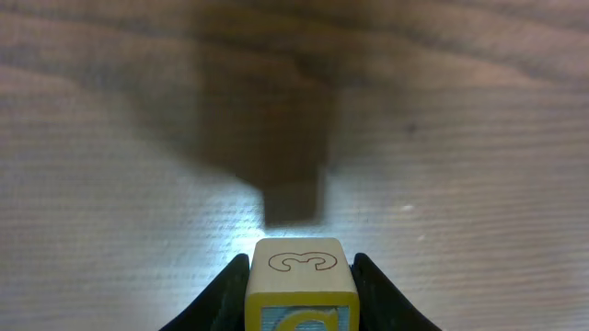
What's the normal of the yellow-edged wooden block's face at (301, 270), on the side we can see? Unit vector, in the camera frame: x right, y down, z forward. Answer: [0.00, -0.97, -0.23]
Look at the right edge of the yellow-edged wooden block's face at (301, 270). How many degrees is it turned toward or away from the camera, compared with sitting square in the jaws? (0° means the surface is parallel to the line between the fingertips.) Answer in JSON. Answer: {"direction": "toward", "degrees": 1}
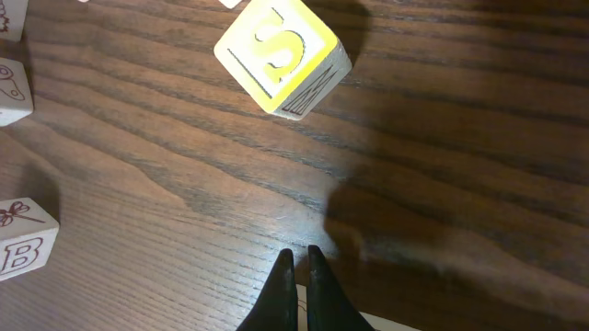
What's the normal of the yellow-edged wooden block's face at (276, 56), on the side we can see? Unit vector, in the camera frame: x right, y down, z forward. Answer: [-0.31, 0.06, -0.95]
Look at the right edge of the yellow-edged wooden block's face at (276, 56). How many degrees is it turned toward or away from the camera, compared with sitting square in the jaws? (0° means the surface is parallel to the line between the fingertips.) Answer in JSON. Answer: {"direction": "toward", "degrees": 18}
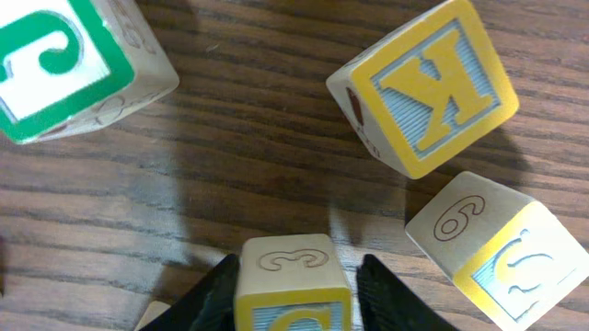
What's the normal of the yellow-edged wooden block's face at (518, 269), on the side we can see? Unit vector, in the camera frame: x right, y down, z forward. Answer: [0.06, 0.23, -0.97]
